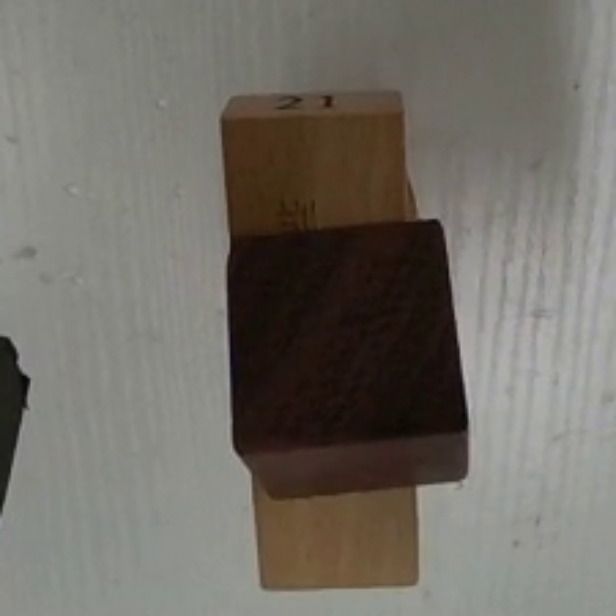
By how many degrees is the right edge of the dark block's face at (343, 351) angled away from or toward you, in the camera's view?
3 deg toward
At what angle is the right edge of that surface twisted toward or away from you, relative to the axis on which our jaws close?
2 deg toward
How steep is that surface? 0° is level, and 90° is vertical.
34 deg
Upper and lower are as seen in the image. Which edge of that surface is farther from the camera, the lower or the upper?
Upper
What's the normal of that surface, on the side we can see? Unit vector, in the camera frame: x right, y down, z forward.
[-0.09, -0.19, -0.98]
